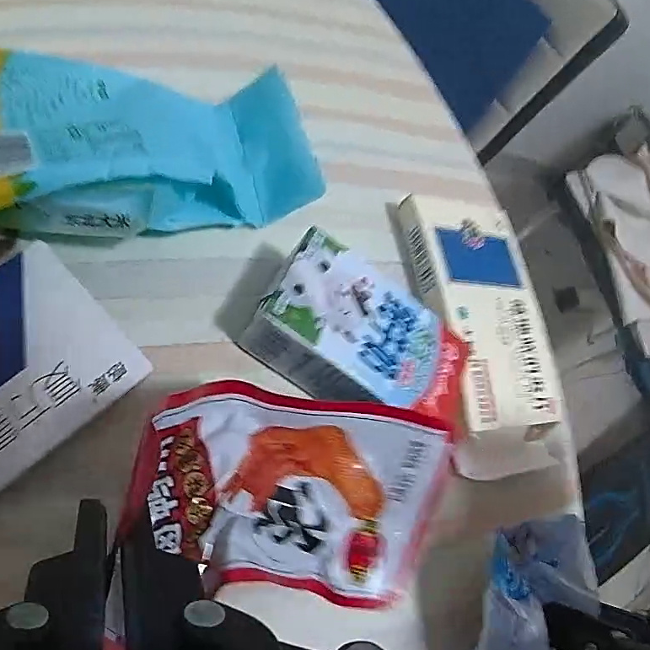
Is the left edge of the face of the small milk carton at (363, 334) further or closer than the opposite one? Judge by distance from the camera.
Closer.
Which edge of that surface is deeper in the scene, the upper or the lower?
Upper.
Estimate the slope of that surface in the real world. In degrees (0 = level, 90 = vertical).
0 degrees.
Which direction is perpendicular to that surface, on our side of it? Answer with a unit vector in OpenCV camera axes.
[0.43, -0.36, -0.83]
